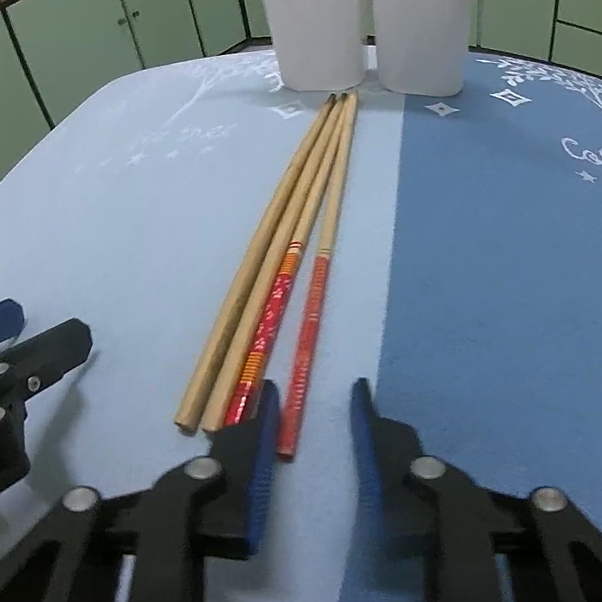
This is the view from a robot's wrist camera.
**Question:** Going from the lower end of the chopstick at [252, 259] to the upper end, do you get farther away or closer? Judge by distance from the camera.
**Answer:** farther away

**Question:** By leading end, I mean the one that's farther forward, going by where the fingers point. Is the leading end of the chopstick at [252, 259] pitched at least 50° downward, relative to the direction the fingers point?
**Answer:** no

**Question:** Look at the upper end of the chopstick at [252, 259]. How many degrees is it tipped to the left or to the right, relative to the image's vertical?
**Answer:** to the right by 24°

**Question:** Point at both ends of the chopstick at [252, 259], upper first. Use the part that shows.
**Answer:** [332, 93] and [182, 429]

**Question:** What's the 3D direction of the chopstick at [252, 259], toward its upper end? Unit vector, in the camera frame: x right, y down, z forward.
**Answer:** x=0.26, y=-0.79, z=0.55

